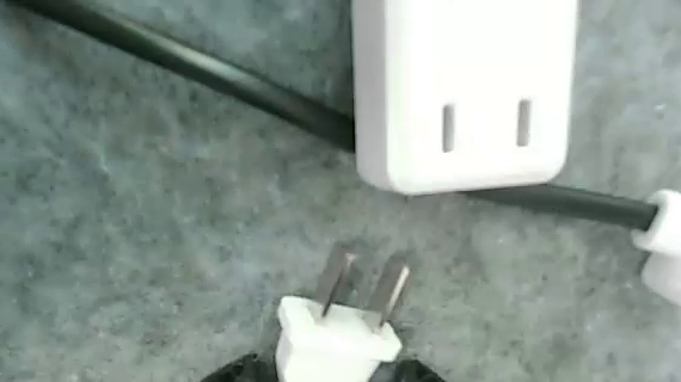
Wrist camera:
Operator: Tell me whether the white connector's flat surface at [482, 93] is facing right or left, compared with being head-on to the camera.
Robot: Right.
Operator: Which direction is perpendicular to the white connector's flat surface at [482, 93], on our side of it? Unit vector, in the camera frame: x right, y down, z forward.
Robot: [0.18, 0.08, -0.98]
